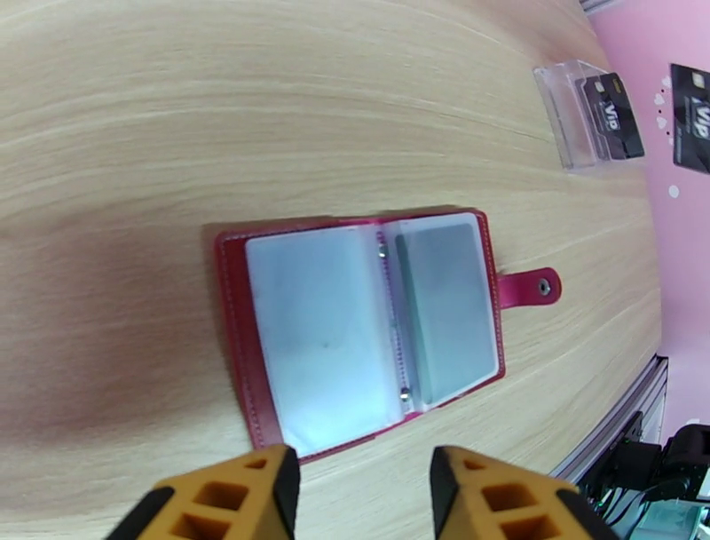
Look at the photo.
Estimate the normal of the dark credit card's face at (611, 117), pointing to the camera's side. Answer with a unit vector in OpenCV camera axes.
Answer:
(-0.53, 0.15, -0.84)
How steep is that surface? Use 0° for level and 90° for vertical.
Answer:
62°
